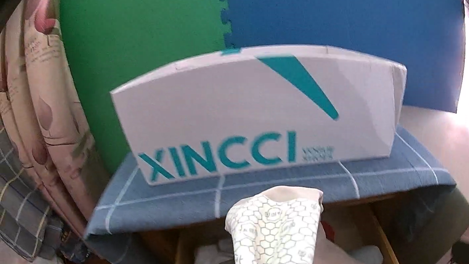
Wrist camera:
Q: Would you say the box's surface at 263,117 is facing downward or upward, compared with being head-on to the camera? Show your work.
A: Normal (right, down, forward): [-0.05, 0.46, -0.89]
Result: down
